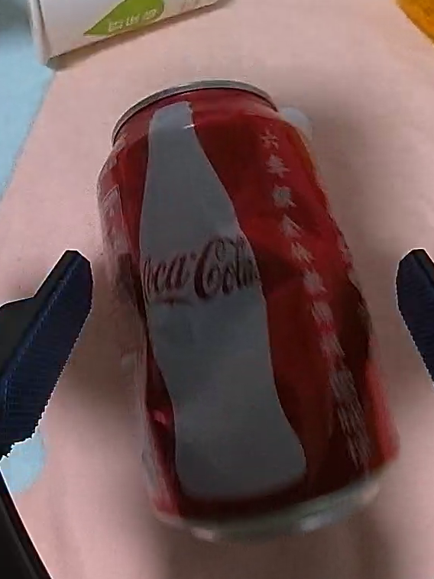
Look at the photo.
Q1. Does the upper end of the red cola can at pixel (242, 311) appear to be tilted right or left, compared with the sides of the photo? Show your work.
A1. Ends: upper (195, 83); lower (294, 533)
Result: Left.

